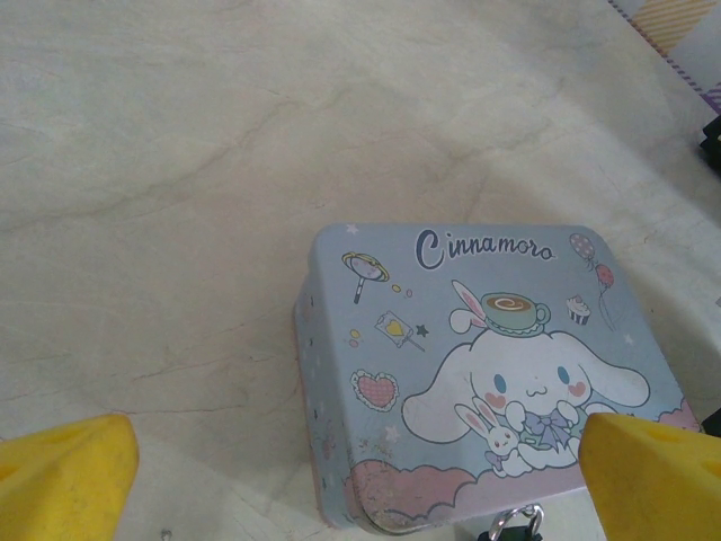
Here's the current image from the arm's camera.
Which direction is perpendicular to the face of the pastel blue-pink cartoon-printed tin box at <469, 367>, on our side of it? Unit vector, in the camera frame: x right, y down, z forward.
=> (0.28, -0.48, -0.83)
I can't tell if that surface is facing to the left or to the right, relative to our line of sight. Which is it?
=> To the right
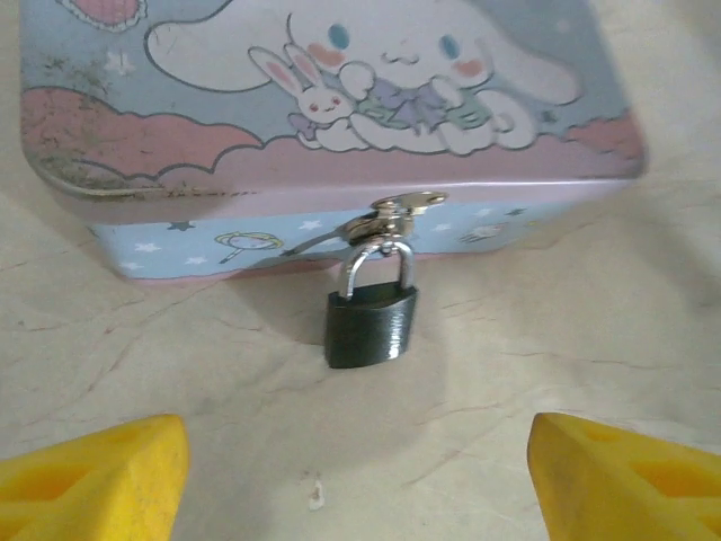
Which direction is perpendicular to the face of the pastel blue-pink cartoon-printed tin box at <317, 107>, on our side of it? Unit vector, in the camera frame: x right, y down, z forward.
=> (0.30, -0.27, -0.91)
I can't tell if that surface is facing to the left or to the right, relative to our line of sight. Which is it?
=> To the right
